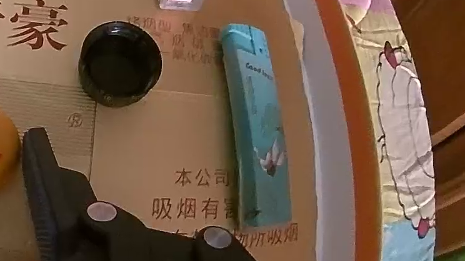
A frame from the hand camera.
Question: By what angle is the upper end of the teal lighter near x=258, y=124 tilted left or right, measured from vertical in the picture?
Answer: 7° left.

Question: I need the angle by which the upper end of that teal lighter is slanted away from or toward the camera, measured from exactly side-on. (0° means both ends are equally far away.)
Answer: 16° away.

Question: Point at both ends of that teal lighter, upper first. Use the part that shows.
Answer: x=238, y=21 and x=265, y=229

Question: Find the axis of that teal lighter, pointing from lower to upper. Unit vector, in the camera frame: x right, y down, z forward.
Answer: [-0.14, -0.96, 0.25]

